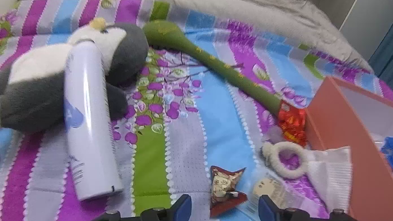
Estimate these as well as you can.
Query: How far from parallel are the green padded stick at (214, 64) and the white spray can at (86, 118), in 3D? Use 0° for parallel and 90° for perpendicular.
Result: 33 degrees
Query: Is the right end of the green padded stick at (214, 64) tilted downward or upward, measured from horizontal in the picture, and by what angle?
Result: 33 degrees down
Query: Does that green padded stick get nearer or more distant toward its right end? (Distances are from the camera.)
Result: Nearer
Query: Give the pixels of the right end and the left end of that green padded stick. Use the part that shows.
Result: (281, 110) and (145, 23)
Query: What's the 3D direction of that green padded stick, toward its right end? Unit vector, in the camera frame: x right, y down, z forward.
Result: [0.74, 0.57, -0.34]
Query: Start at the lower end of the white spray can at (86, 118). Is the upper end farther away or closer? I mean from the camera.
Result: Farther away
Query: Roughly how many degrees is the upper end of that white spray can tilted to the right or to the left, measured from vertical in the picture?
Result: 5 degrees left
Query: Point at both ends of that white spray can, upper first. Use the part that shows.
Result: (85, 39) and (100, 197)
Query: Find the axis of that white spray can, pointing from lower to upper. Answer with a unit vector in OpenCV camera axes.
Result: [-0.28, -0.89, 0.35]
